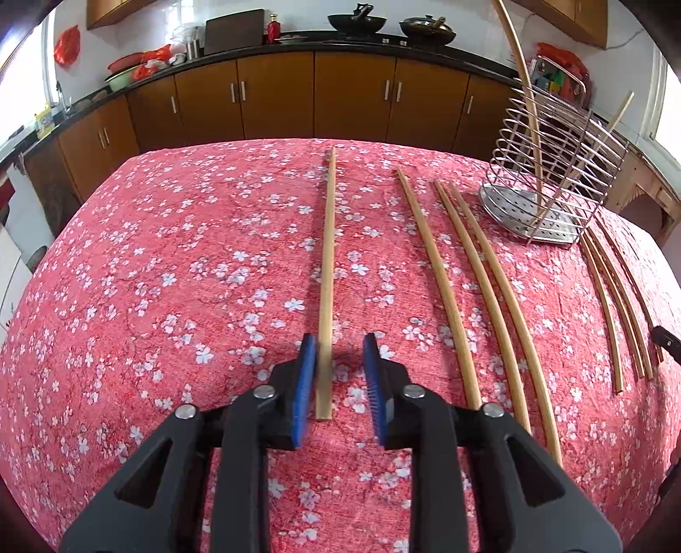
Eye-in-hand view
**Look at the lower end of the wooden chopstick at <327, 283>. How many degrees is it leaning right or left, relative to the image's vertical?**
left by 2°

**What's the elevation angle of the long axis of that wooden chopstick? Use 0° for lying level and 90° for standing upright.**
0°

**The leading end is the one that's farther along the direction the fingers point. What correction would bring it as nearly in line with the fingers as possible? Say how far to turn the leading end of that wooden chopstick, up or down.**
turn it down by 36°

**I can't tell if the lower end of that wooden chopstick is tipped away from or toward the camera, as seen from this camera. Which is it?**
toward

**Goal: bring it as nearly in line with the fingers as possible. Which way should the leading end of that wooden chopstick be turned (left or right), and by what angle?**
0°

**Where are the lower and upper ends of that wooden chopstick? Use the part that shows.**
<323, 420> and <333, 146>

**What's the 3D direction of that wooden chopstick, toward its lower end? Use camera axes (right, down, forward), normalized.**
[0.00, 0.78, -0.62]

